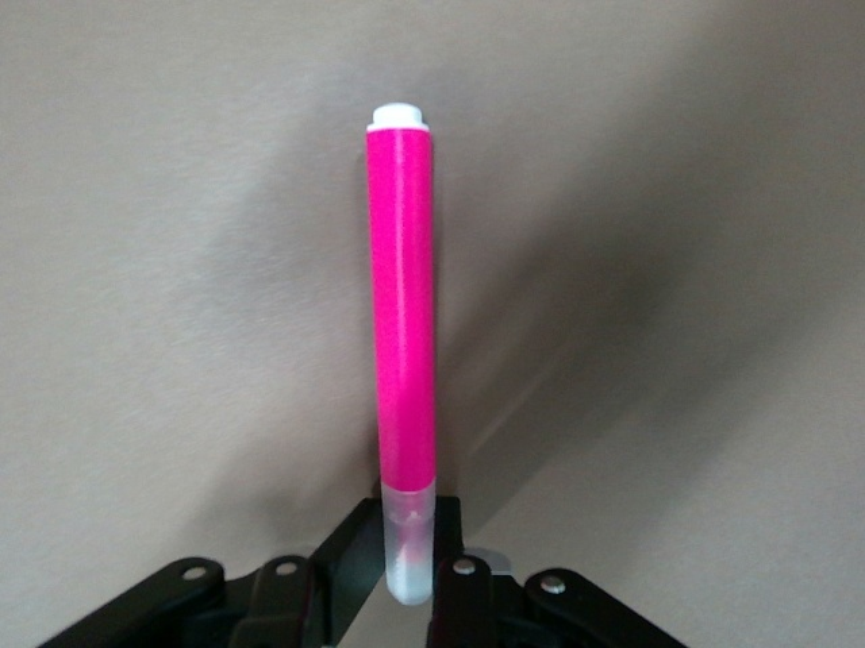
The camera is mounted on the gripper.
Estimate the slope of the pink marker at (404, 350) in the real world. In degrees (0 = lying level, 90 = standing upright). 3°
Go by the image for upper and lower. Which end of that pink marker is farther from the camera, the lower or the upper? The lower end
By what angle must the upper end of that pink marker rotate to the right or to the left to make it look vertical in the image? Turn it 1° to the right
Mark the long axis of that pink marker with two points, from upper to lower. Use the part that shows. (400, 104) and (409, 604)
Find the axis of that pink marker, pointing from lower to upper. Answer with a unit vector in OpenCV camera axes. x=0.00, y=-0.97, z=-0.25
